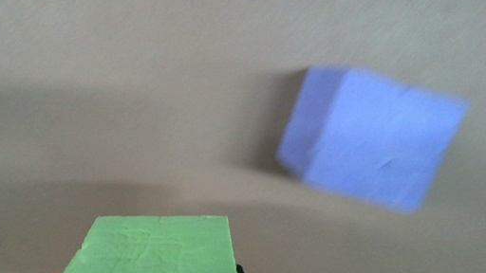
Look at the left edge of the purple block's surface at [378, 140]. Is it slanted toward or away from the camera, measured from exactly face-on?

toward

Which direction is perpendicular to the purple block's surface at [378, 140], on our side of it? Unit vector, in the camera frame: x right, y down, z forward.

x=0.14, y=0.19, z=-0.97

